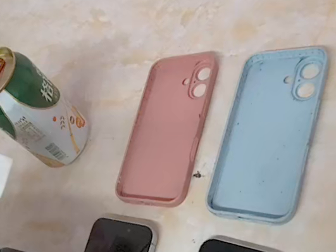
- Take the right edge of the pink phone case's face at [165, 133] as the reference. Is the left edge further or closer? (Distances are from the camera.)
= further
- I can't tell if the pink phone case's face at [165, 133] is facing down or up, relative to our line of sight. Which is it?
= up
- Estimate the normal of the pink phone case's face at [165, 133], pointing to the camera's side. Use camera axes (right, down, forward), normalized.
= [-0.41, -0.53, -0.74]
